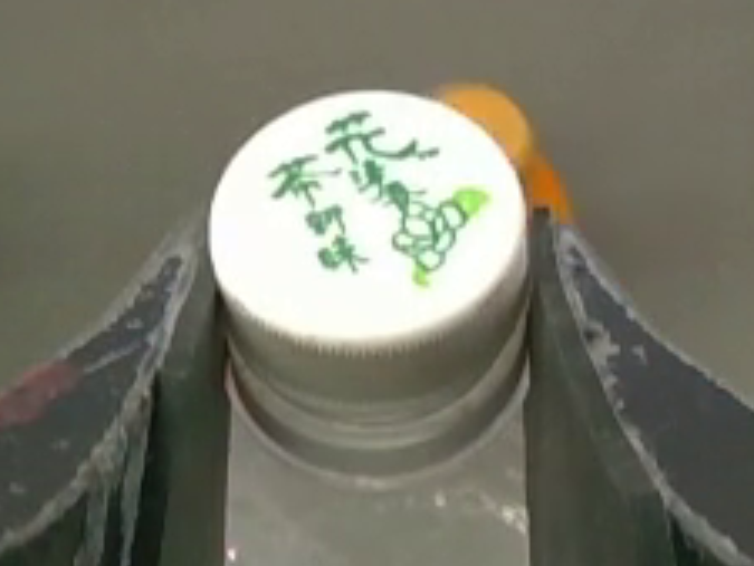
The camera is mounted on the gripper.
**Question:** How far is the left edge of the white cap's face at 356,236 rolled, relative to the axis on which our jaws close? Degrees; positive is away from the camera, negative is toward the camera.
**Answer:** 4

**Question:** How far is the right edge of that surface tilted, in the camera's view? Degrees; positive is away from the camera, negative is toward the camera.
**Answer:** -7

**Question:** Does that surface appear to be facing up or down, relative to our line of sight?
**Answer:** Up

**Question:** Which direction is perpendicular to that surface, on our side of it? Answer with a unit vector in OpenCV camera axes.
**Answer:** [-0.09, -0.52, -0.85]

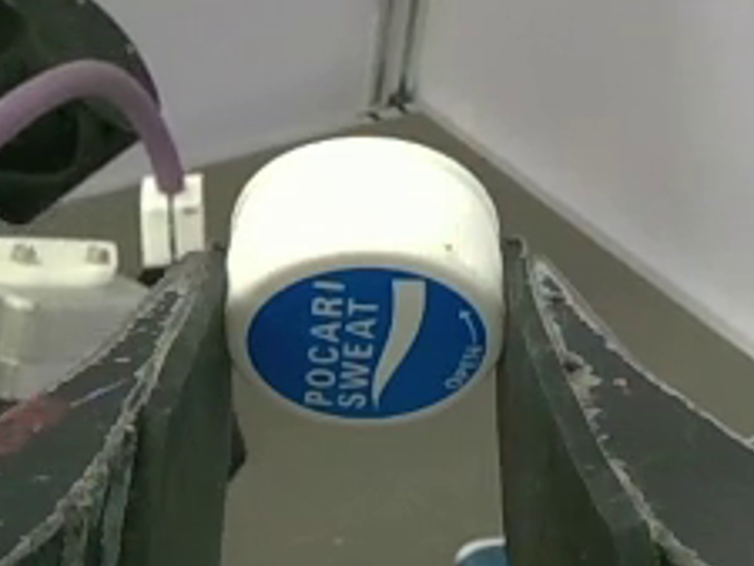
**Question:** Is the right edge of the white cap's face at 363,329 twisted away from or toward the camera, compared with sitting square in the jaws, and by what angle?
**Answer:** Away by 3°

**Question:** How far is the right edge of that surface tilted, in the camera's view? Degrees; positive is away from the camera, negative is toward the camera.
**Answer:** 2

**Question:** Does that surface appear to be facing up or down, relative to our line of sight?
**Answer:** Down

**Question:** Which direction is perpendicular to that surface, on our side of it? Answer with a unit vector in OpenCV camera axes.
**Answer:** [0.04, 0.68, -0.73]

